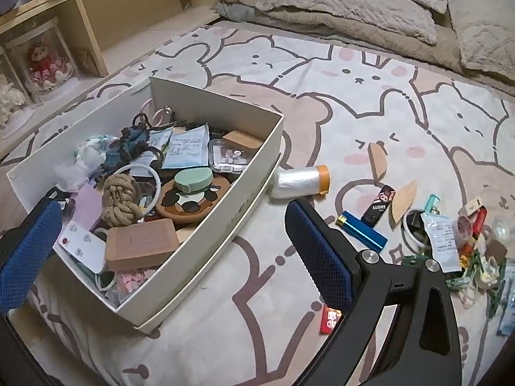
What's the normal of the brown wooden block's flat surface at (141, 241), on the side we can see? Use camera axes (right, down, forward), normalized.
x=-0.04, y=-0.88, z=-0.47
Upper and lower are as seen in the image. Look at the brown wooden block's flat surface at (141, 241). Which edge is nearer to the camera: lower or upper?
The lower edge
